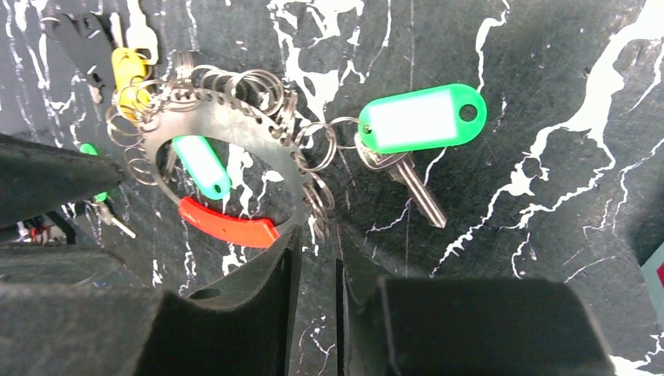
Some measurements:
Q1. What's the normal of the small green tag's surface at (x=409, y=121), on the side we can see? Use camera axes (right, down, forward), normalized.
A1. (-0.48, 0.30, -0.83)

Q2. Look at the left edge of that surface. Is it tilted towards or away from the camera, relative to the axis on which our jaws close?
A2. away

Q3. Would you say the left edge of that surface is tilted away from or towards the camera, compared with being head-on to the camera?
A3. away

